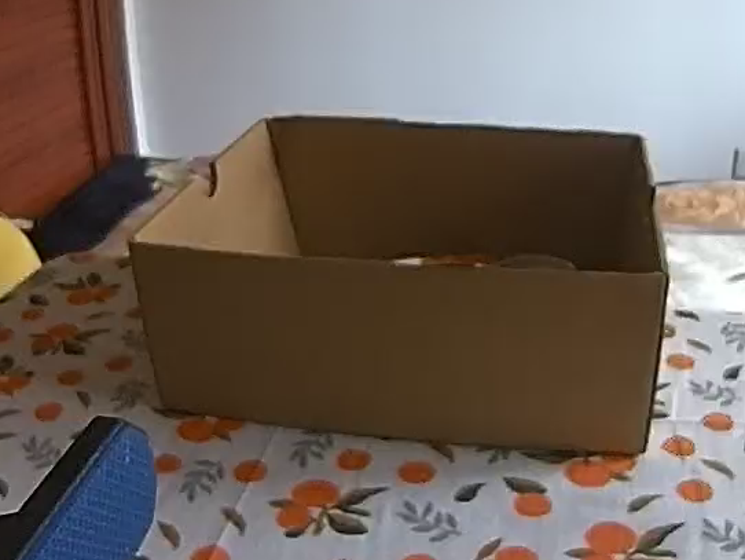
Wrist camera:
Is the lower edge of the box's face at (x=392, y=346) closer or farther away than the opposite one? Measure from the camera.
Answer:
Farther away
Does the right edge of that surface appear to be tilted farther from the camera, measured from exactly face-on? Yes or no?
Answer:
No
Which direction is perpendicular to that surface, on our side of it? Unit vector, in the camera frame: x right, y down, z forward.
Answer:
[-0.22, 0.51, -0.83]
